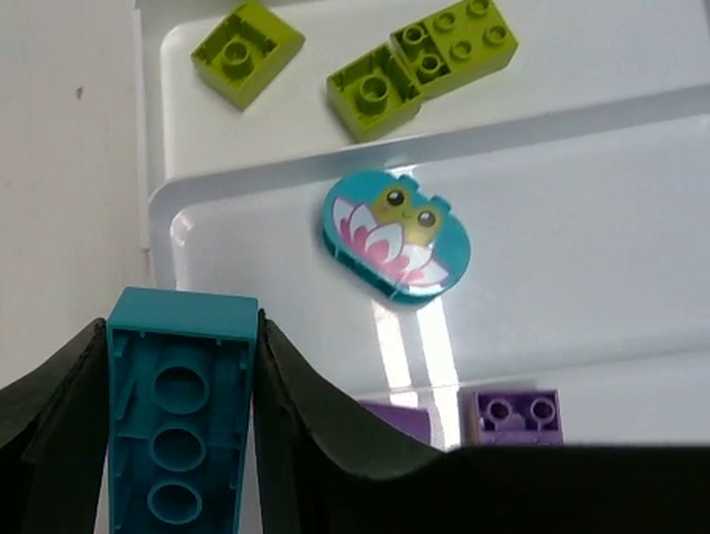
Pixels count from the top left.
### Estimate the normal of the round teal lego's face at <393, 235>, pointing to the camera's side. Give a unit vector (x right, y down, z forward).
(0.04, -0.18, -0.98)

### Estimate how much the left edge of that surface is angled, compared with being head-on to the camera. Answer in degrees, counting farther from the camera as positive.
-6

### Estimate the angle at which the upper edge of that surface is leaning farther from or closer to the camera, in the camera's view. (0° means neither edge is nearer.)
Farther by 13 degrees.

